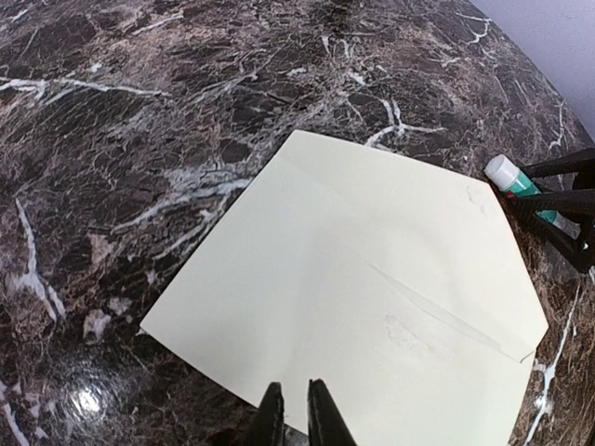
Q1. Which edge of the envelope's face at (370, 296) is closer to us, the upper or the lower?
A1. Lower.

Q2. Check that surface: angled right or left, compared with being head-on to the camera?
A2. Right.

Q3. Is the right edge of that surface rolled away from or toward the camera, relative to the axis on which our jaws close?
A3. Away.

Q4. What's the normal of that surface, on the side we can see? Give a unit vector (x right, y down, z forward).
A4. x=0.25, y=-0.36, z=-0.90

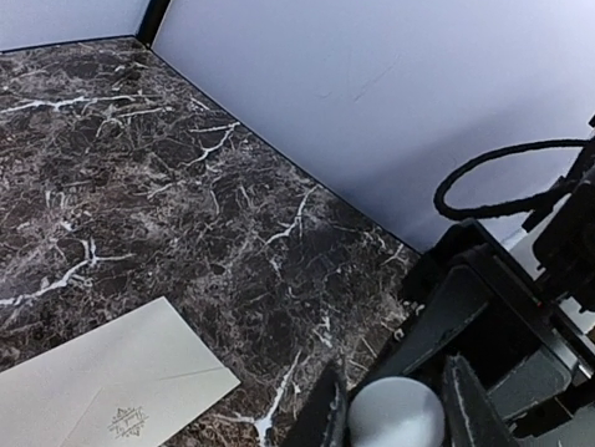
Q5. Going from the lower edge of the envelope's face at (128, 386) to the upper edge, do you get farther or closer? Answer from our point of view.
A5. Farther.

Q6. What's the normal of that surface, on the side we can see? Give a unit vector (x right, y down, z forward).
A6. x=0.44, y=-0.69, z=-0.57

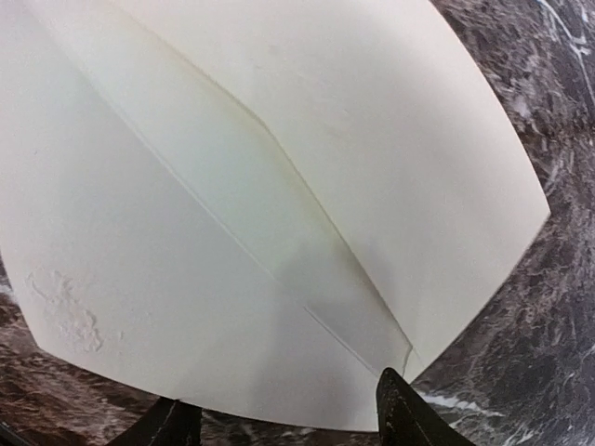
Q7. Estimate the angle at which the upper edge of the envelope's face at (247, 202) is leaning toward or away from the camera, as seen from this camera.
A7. 2 degrees toward.

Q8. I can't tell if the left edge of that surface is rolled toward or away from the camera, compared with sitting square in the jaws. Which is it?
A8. Toward.

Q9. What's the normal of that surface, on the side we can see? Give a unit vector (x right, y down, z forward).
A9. x=0.23, y=0.10, z=-0.97

